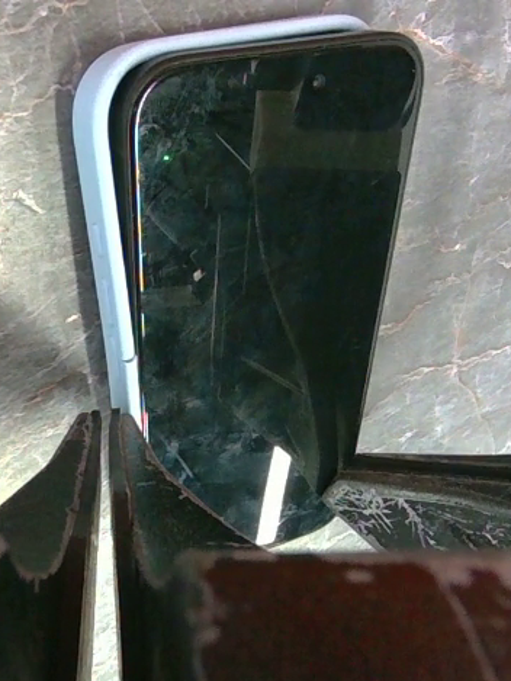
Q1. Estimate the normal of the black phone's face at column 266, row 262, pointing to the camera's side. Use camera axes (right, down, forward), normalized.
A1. [0.59, 0.39, -0.71]

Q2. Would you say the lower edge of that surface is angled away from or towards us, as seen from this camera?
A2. Away.

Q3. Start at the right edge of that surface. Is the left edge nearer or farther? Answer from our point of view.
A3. Nearer.

